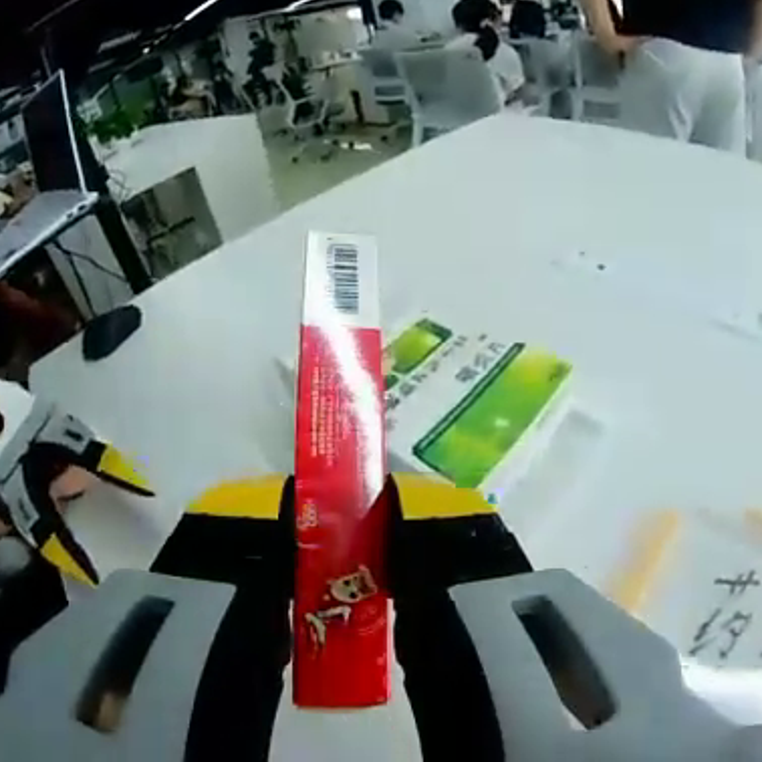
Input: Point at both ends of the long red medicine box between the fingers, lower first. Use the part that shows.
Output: (342, 708) and (340, 232)
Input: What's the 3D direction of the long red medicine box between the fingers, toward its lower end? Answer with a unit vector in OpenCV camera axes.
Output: x=0.05, y=0.94, z=-0.34
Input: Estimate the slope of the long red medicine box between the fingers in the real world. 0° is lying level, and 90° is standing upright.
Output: 23°.
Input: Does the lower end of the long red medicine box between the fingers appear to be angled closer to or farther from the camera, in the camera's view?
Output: Closer to the camera.
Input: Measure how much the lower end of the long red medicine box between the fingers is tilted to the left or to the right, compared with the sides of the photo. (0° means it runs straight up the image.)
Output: 0°.
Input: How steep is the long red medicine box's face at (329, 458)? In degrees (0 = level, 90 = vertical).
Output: 31°.
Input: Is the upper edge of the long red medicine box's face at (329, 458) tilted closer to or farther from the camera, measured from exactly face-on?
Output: Farther from the camera.
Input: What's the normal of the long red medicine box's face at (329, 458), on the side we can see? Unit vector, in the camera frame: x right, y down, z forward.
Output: x=0.21, y=-0.35, z=-0.92
